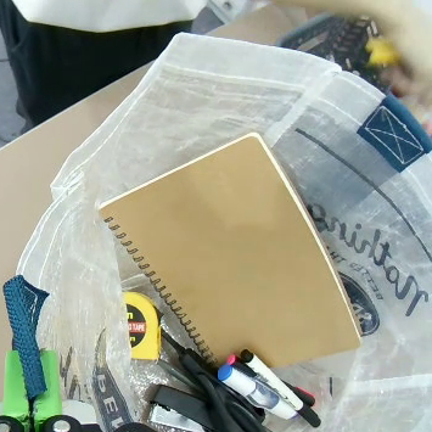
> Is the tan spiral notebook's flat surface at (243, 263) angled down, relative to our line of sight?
yes
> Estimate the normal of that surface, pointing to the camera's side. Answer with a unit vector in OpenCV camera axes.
[-0.13, 0.49, -0.86]
